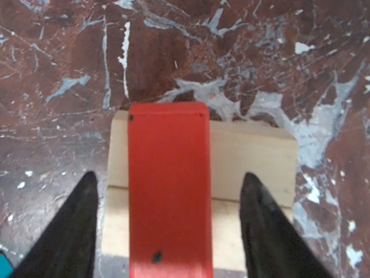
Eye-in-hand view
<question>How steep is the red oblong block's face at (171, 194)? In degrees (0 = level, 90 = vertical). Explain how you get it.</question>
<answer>Normal (right, down, forward): [0.02, 0.34, -0.94]
Up: [0.03, 0.33, -0.94]
Result: 1 degree</answer>
